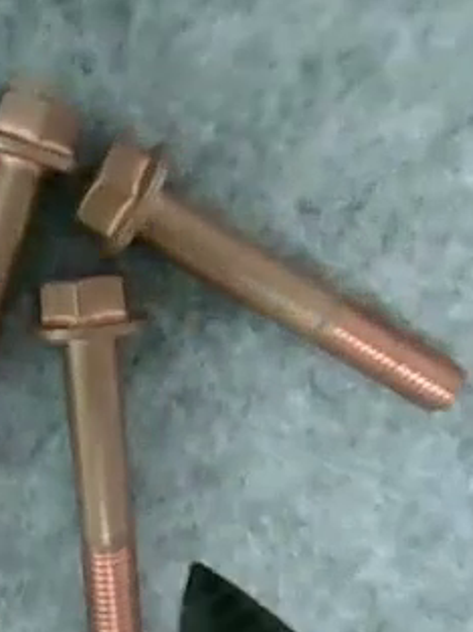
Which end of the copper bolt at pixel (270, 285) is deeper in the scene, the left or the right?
the right end
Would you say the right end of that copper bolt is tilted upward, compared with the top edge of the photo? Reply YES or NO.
NO
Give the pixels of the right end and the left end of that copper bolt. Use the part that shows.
(459, 393) and (92, 182)
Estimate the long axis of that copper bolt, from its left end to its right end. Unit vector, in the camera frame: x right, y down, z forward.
[0.82, 0.48, 0.32]
